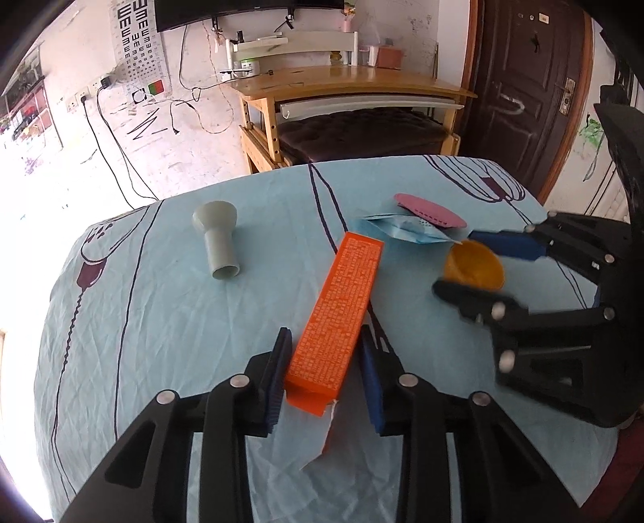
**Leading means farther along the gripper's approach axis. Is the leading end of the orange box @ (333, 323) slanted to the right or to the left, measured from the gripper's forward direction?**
Right.

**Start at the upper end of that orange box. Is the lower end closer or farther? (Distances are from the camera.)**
Closer.

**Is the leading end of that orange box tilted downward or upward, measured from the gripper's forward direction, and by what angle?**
38 deg up.

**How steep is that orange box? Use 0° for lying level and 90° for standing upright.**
0 deg.

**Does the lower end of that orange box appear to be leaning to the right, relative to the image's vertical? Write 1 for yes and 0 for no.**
0

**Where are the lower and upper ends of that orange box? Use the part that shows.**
(301, 409) and (363, 235)

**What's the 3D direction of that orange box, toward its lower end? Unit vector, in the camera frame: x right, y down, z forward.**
(-0.33, 0.73, -0.60)

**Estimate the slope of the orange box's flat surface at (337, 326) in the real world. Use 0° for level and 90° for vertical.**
1 deg.

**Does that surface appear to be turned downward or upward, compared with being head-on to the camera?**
Up.

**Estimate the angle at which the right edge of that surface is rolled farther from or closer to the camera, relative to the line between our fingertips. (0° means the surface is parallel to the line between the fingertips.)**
3 deg closer.

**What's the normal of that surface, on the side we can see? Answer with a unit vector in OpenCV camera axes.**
(-0.04, -0.64, -0.76)

